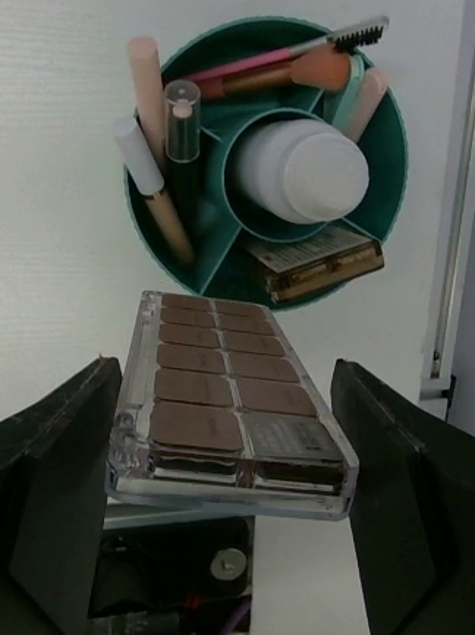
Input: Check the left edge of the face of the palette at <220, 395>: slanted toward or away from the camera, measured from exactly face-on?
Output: Toward the camera
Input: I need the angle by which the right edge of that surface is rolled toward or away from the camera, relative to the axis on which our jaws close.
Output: 8 degrees away from the camera
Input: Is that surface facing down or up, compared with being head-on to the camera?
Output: Up
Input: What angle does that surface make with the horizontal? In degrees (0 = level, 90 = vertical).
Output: 90 degrees
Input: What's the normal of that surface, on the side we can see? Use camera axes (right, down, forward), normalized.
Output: x=0.13, y=-0.94, z=-0.30
